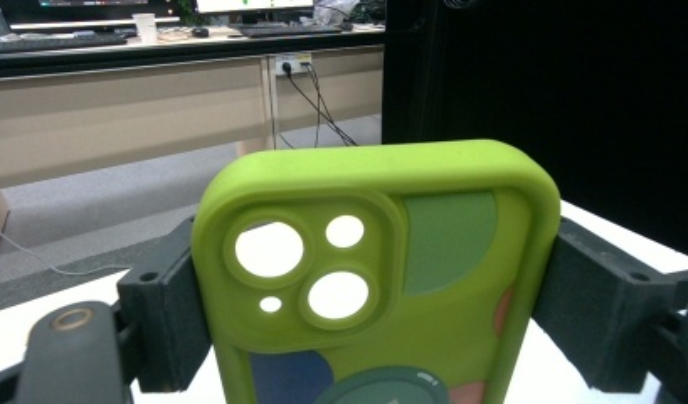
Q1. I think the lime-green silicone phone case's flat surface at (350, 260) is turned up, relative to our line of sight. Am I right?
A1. no

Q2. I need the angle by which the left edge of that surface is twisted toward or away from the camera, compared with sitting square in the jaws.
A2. toward by 7 deg

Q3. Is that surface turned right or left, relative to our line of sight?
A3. right

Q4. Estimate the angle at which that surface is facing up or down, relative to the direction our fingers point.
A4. down by 5 deg

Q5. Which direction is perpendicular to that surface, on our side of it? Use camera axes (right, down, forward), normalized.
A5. x=0.13, y=0.39, z=-0.91

